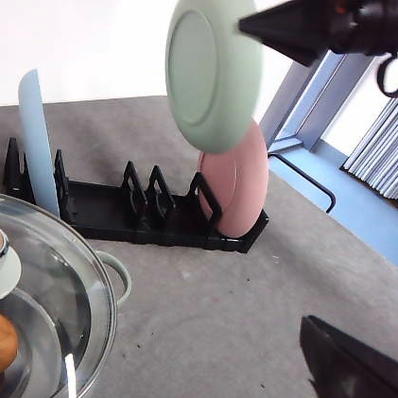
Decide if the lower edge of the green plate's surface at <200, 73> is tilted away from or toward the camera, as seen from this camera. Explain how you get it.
Normal (right, down, forward): x=-0.86, y=0.20, z=-0.47
Result: Away
